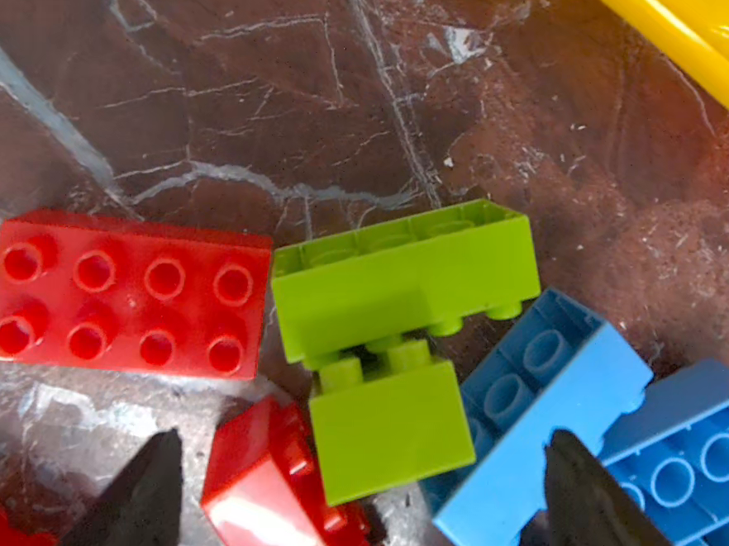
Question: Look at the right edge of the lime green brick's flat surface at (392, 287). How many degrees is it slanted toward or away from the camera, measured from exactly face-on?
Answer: 10° away from the camera

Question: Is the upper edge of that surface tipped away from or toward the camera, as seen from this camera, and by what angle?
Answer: 13° toward the camera

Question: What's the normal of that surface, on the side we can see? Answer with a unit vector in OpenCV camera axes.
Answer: (0.12, 0.21, -0.97)

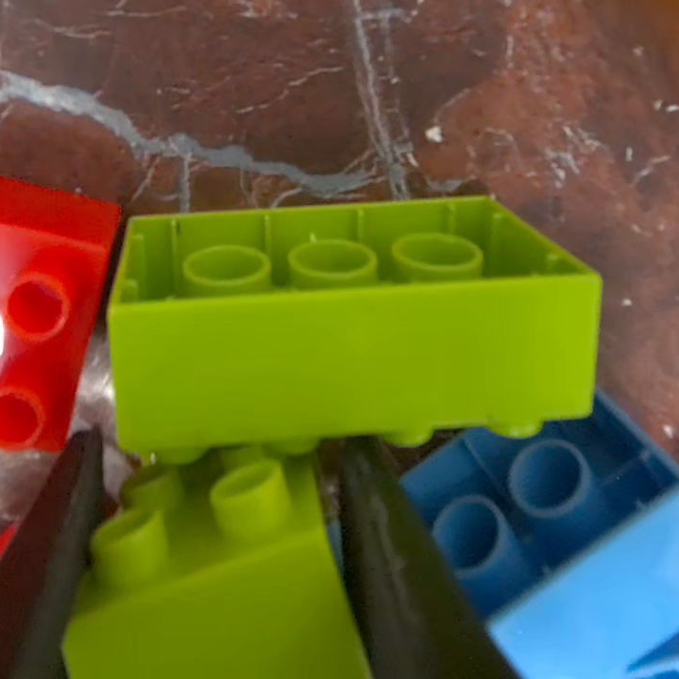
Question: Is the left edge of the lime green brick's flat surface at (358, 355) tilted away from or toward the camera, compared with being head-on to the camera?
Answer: toward the camera

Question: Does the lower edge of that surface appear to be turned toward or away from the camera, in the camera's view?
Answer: away from the camera

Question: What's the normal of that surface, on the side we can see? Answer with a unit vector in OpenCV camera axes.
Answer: (0.19, 0.41, -0.89)

